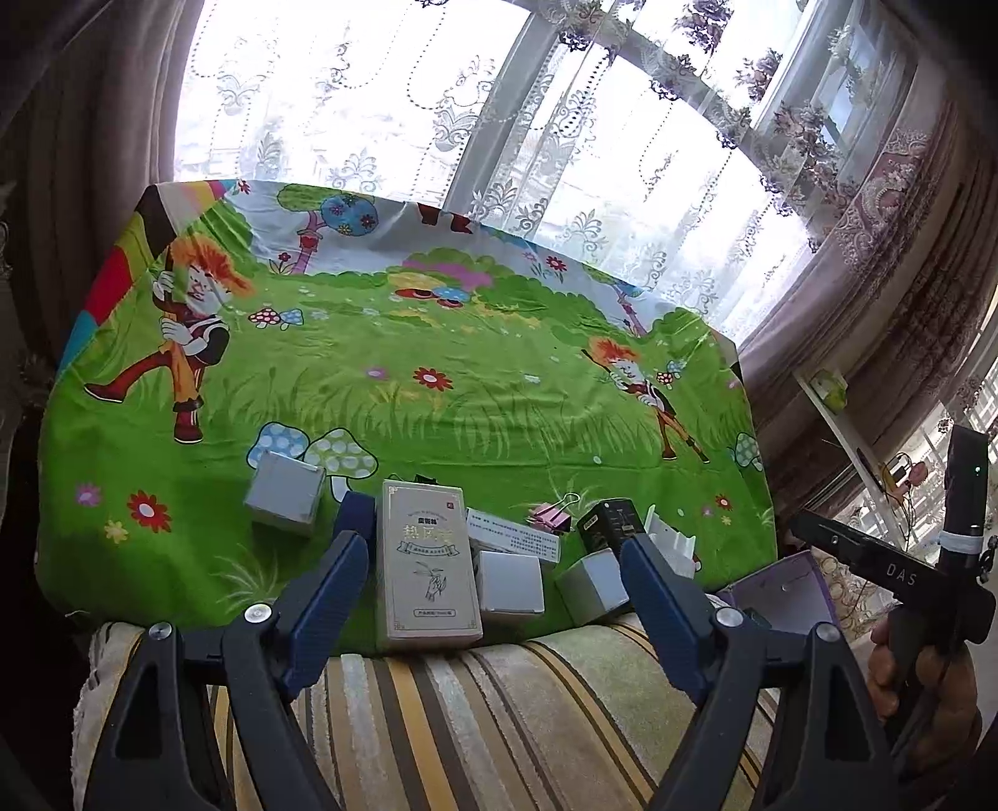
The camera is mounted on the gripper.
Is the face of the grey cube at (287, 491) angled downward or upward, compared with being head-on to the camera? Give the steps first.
Normal (right, down, forward): (0.39, -0.61, -0.69)
Result: Up
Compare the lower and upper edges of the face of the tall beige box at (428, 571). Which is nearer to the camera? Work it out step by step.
Normal (right, down, forward): (0.41, -0.67, -0.62)
Result: Lower
